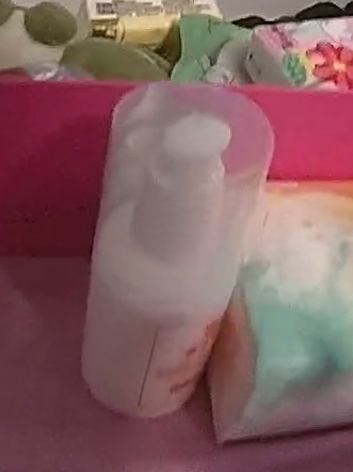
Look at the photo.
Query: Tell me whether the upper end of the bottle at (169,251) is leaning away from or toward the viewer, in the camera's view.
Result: toward the viewer
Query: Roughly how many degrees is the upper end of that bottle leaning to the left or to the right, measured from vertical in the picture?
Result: 12° to the right
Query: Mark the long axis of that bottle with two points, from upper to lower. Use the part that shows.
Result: (204,85) and (131,416)
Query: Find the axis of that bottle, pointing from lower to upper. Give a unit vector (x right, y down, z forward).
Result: (0.18, -0.83, -0.52)
